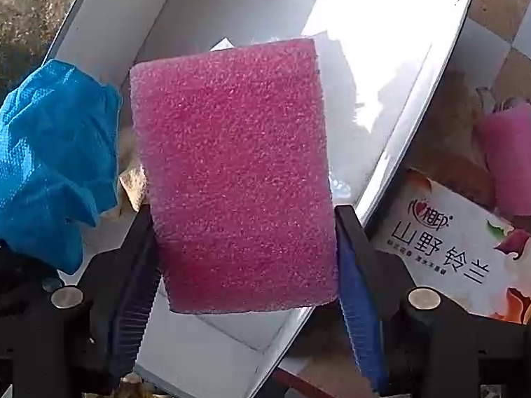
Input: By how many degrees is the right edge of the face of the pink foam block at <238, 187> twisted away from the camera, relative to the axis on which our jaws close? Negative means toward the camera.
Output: -1
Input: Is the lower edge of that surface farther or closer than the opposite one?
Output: Farther.
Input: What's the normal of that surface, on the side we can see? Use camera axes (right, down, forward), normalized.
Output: [0.02, 0.25, -0.97]
